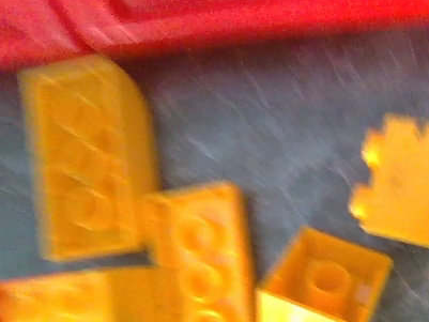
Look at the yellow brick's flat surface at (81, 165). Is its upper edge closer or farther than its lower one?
farther
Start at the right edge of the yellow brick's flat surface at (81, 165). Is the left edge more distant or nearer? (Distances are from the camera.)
more distant
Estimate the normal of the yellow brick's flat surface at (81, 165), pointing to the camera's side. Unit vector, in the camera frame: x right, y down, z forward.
(-0.44, -0.18, -0.88)
